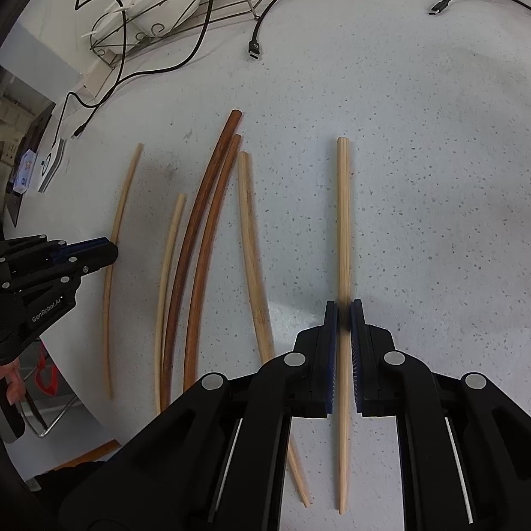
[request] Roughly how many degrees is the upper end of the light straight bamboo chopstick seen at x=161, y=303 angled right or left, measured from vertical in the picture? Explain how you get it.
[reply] Ends: upper x=183, y=193; lower x=160, y=414
Result: right by 6 deg
